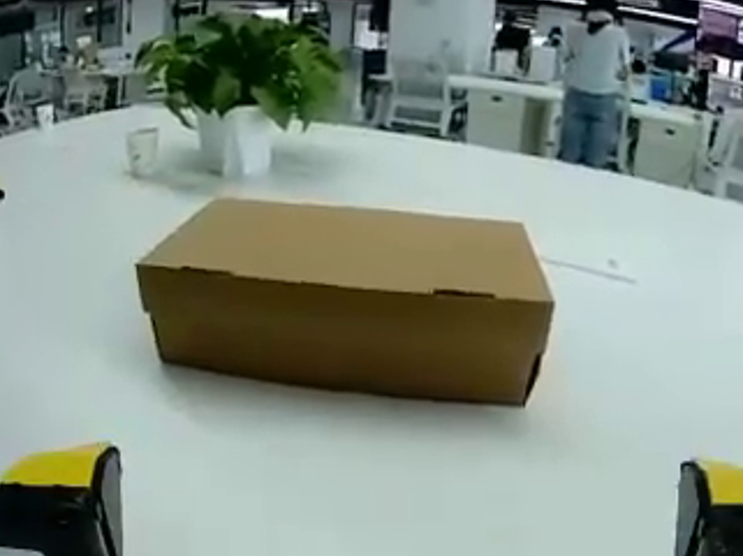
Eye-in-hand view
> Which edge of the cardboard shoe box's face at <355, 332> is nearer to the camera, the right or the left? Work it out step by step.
Normal (right, down, forward): (-0.13, 0.47, -0.87)
Result: Right
